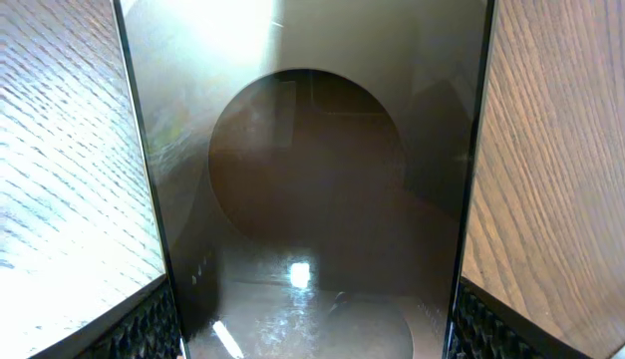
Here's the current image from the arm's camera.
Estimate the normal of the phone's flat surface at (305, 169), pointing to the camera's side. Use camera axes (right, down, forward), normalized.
(-0.08, 0.27, -0.96)

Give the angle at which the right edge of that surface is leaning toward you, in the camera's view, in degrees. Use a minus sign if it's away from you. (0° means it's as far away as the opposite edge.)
6

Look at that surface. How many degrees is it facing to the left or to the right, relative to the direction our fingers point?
left by 3°

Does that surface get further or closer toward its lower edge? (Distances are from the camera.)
further

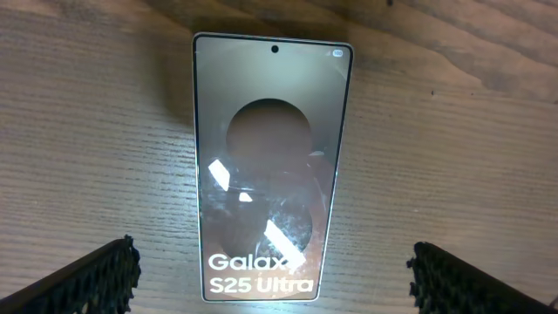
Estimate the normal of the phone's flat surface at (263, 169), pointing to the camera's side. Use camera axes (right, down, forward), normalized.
(0.08, 0.34, -0.94)

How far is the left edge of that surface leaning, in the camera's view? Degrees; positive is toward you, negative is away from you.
2

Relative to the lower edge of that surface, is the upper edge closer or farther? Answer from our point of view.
closer

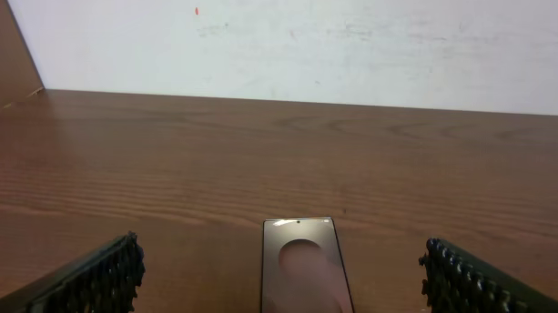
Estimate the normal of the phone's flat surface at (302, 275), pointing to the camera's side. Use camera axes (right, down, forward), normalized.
(0.01, -0.83, -0.56)

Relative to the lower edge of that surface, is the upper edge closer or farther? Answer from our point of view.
farther

